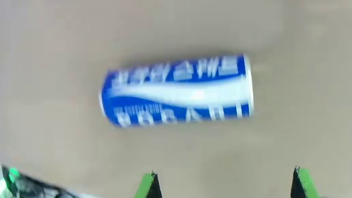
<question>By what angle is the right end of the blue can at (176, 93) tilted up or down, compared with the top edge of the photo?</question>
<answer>up by 4 deg</answer>
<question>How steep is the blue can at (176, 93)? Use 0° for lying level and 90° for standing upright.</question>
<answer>1 deg</answer>
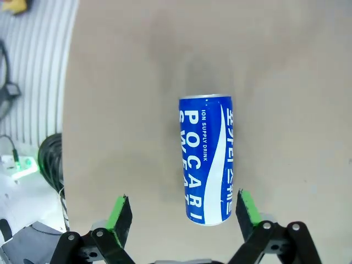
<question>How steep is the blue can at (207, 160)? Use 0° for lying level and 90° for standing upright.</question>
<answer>1 deg</answer>
